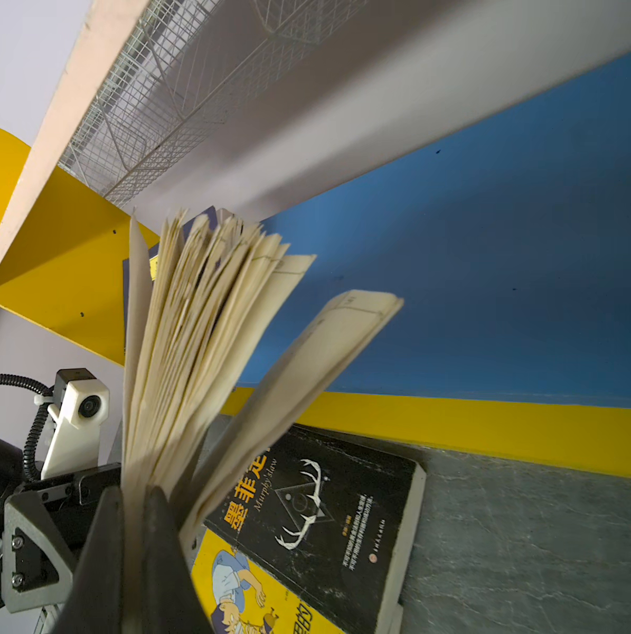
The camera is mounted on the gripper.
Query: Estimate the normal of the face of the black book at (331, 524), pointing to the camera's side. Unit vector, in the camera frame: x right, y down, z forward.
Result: x=-0.50, y=-0.53, z=-0.68
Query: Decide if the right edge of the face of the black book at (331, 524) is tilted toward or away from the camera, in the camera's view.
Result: toward the camera
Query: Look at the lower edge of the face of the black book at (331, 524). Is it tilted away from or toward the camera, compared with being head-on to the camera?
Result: toward the camera
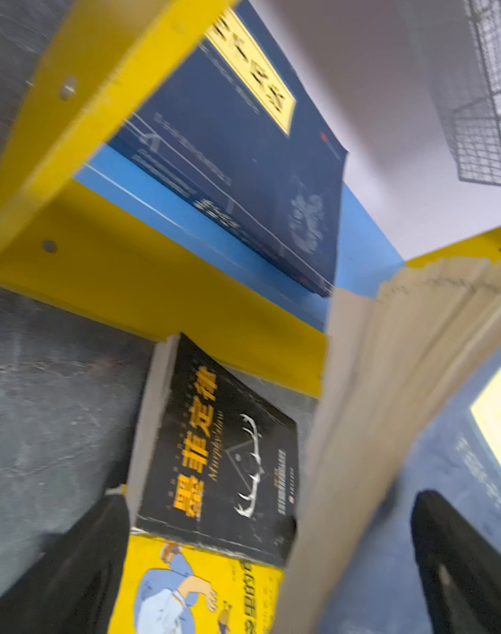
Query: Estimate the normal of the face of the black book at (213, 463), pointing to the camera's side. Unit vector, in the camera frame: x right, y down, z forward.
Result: x=0.81, y=-0.34, z=-0.49
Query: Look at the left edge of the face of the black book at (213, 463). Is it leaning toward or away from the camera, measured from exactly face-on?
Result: toward the camera
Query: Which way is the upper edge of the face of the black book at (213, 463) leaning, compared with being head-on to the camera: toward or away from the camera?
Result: away from the camera
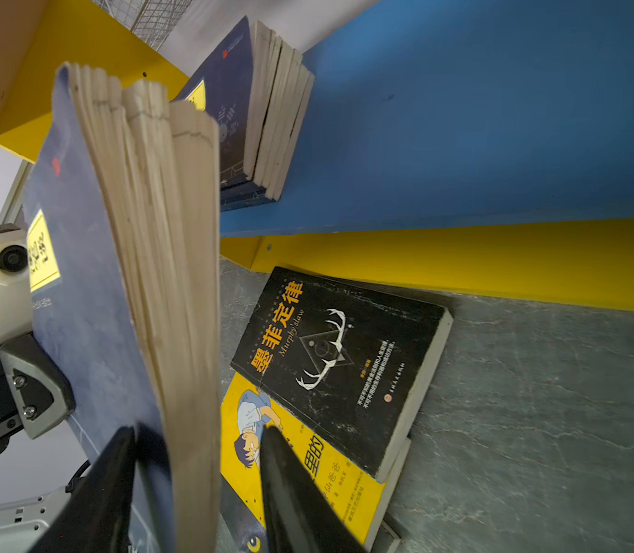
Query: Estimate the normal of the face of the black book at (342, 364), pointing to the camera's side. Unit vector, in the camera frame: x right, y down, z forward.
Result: x=-0.53, y=-0.44, z=-0.73
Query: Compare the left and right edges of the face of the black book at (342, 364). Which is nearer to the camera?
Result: the right edge
